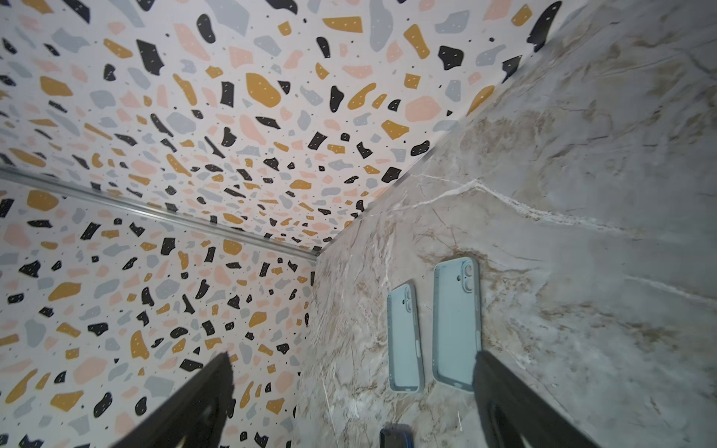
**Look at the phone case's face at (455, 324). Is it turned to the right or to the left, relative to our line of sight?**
Left

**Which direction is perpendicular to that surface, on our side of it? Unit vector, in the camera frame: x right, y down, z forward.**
[-0.87, -0.28, -0.40]

